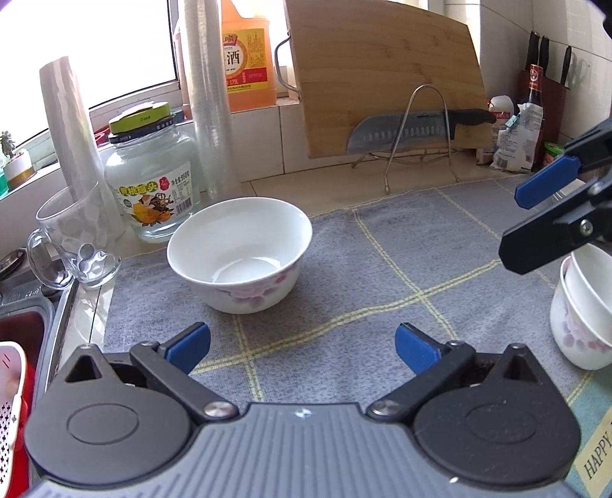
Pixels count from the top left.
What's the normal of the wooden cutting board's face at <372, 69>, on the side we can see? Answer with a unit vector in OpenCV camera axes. x=0.30, y=0.22, z=-0.93
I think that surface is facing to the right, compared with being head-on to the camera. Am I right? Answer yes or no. Yes.
